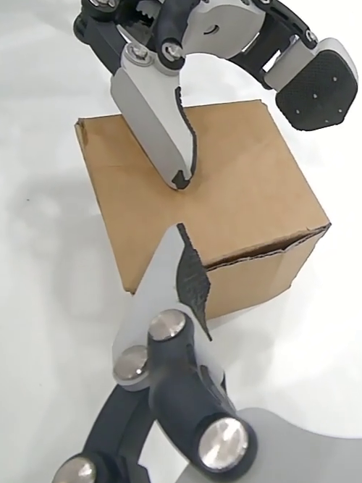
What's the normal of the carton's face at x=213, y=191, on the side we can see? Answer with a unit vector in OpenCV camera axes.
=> [-0.03, -0.37, -0.93]
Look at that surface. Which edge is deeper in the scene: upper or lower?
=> The upper edge.
